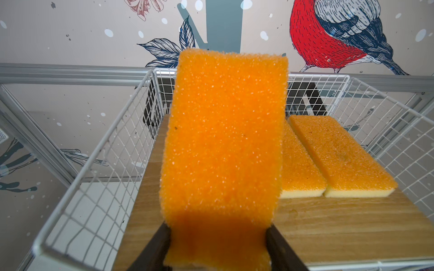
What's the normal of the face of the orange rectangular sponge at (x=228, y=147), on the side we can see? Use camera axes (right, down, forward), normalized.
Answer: [0.02, -0.12, -0.99]
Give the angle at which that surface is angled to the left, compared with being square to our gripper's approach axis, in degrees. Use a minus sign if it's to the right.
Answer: 0
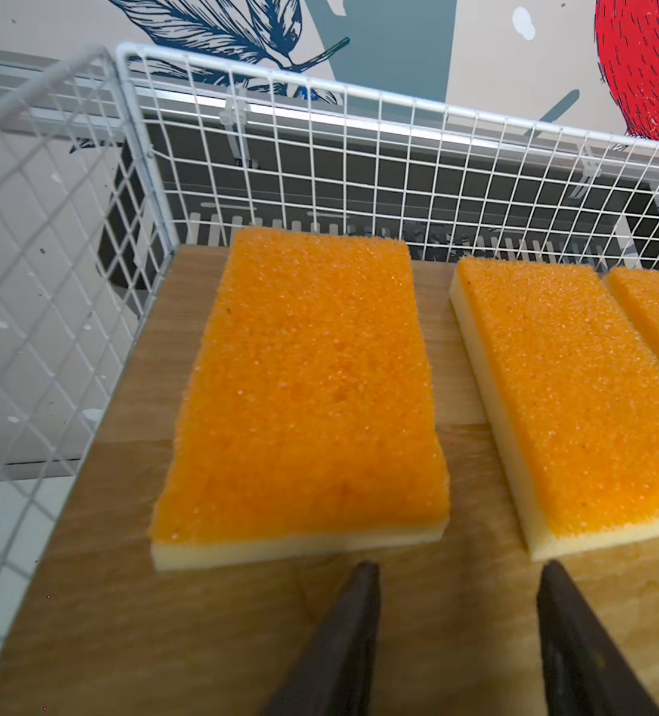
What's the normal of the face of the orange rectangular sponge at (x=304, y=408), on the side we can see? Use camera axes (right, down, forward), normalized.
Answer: [-0.02, -0.67, -0.74]
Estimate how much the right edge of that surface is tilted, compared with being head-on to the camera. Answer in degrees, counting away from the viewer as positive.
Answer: -5
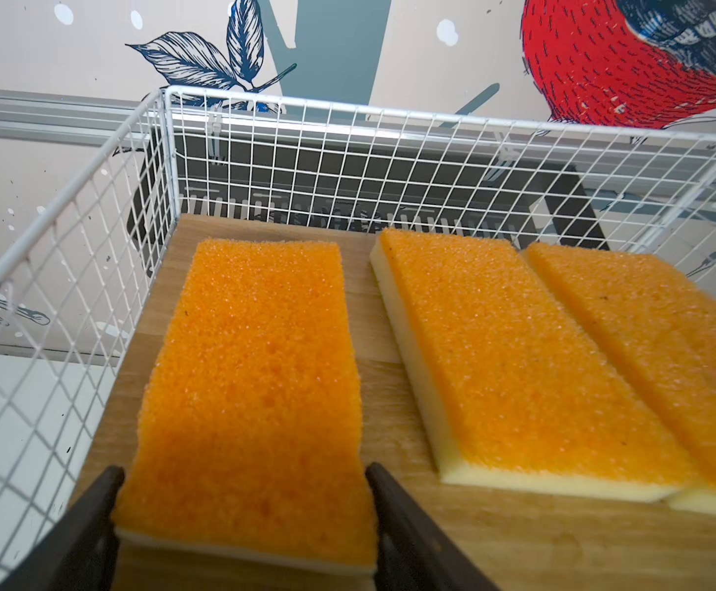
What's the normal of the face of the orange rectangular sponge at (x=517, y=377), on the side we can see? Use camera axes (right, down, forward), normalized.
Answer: [0.27, -0.71, -0.65]
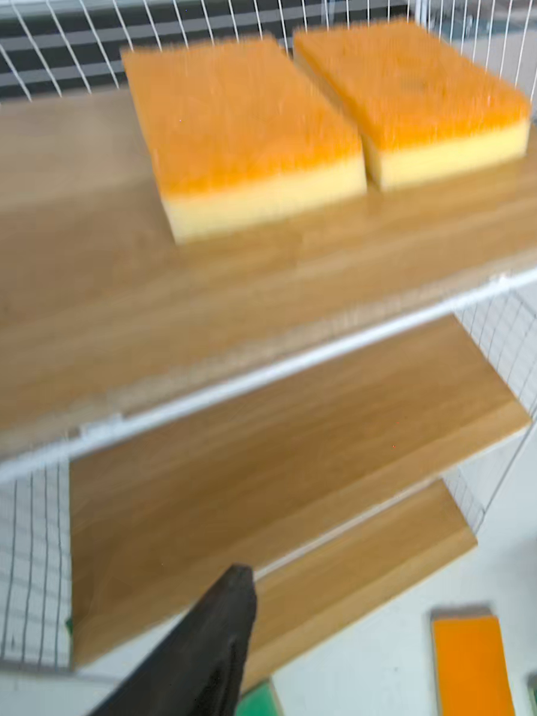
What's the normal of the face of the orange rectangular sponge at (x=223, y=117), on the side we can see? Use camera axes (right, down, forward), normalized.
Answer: [-0.21, -0.60, -0.77]
